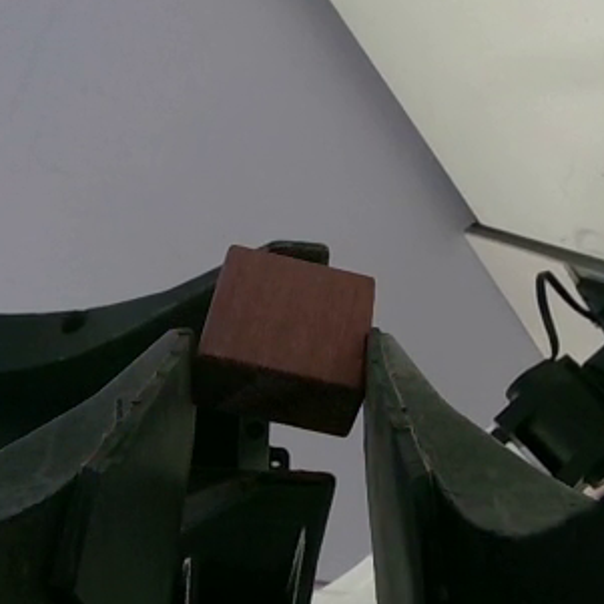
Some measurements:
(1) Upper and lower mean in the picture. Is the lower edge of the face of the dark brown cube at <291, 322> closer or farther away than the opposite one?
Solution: Closer
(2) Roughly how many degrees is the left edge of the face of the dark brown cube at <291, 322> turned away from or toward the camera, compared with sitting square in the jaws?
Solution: Toward by 8°
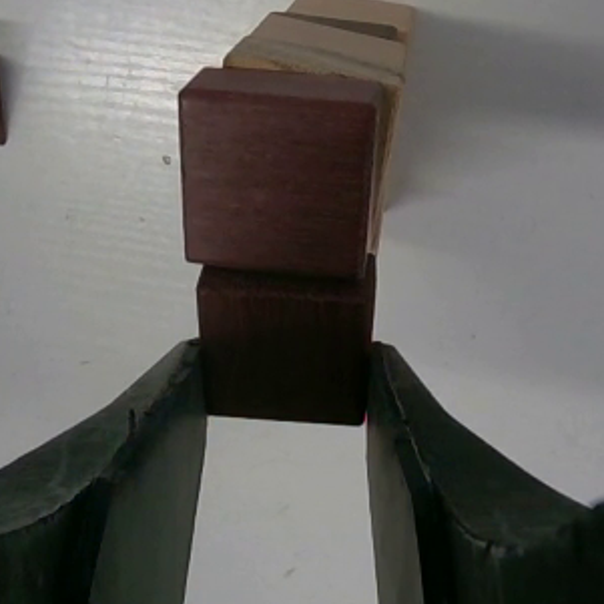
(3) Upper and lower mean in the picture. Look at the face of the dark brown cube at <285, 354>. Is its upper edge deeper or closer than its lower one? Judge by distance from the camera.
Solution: Closer
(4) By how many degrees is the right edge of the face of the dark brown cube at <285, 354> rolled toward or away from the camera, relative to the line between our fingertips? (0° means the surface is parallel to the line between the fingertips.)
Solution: Toward by 5°
